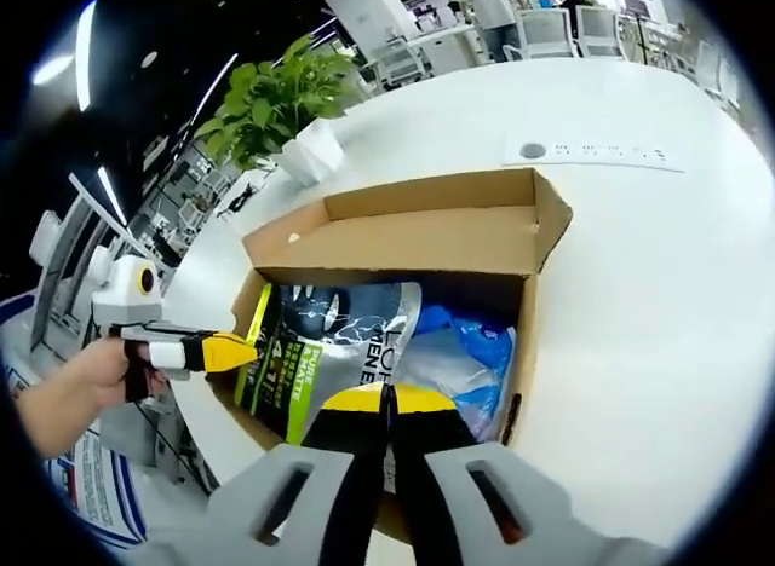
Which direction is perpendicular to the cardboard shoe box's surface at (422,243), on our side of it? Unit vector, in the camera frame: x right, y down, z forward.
(-0.25, -0.86, -0.45)
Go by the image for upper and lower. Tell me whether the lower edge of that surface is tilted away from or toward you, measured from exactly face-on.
toward
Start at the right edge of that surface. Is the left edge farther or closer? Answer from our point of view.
farther
